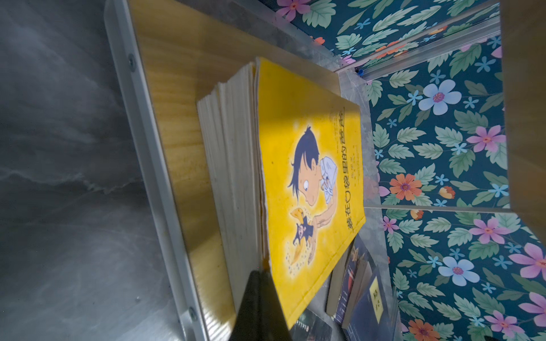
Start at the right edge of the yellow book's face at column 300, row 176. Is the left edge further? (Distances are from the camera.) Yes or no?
No
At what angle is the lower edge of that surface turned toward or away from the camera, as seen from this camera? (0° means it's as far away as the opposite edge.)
5 degrees away
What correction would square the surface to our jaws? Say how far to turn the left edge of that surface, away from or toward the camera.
Turn it 50 degrees away from the camera
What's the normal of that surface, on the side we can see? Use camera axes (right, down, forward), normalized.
x=0.81, y=0.02, z=-0.59
